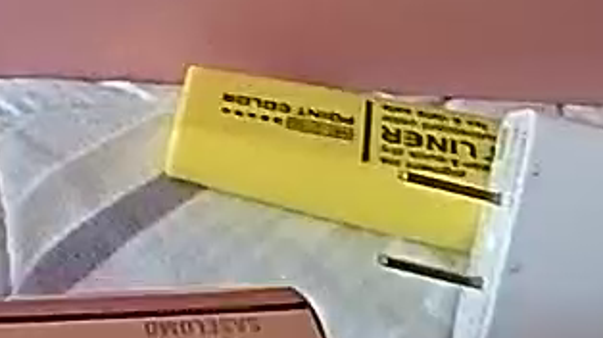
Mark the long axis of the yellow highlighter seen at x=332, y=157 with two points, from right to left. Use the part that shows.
x=492, y=192 and x=172, y=122
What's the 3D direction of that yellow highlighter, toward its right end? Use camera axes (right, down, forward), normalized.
[0.98, 0.21, 0.01]
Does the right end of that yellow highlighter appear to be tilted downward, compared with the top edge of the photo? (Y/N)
Y
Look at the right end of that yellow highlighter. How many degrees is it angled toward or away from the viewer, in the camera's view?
2° away.
